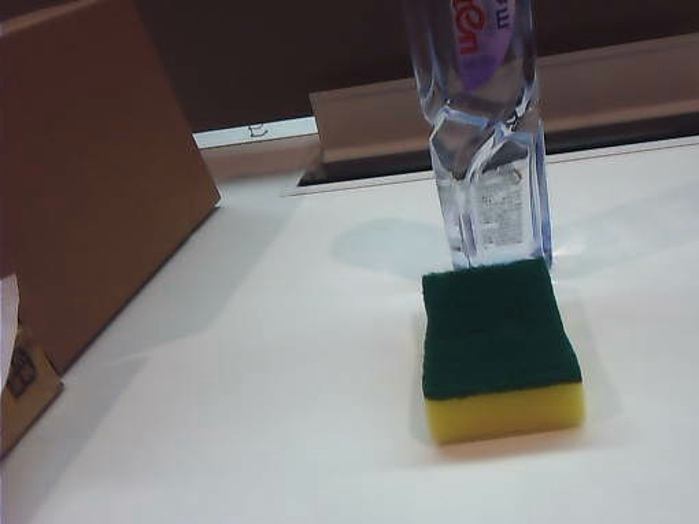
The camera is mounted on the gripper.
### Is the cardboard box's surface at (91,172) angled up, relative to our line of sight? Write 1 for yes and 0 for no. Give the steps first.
Normal (right, down, forward): [0.93, -0.08, -0.36]
Result: 1

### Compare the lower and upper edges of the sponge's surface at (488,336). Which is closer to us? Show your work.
Normal (right, down, forward): [-0.24, -0.84, -0.49]
Result: the lower edge

